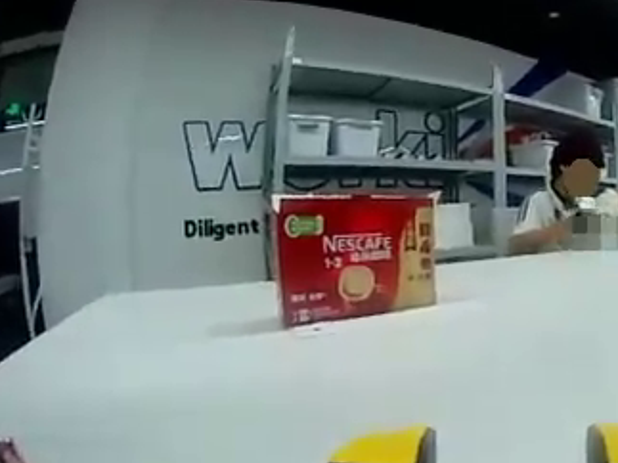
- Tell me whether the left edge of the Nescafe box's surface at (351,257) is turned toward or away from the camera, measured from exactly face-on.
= toward
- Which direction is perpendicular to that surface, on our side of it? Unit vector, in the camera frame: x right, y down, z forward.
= [0.24, 0.02, -0.97]
